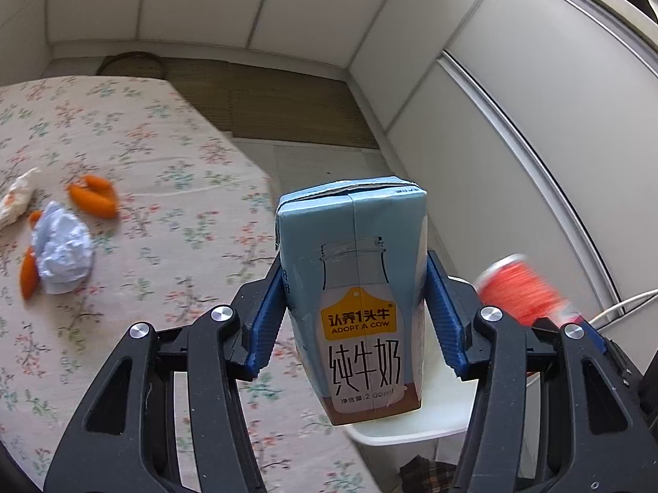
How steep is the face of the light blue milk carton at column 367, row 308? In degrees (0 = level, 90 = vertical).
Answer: 54 degrees.
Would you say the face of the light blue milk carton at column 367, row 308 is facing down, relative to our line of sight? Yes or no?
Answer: Yes.
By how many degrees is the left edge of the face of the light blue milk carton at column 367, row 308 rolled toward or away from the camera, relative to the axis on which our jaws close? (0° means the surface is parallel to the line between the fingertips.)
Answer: Toward by 8 degrees.
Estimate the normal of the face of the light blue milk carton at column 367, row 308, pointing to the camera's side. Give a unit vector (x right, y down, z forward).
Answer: x=0.05, y=0.38, z=-0.92
